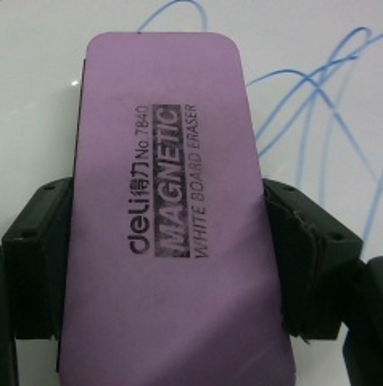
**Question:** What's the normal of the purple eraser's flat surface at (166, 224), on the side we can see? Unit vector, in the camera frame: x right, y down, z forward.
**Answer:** x=0.17, y=-0.40, z=-0.90

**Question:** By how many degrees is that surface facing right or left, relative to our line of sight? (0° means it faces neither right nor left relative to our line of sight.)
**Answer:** 7 deg right

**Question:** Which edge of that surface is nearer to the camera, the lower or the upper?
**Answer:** the lower edge

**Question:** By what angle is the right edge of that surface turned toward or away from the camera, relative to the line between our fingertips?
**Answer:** 1 deg away from the camera

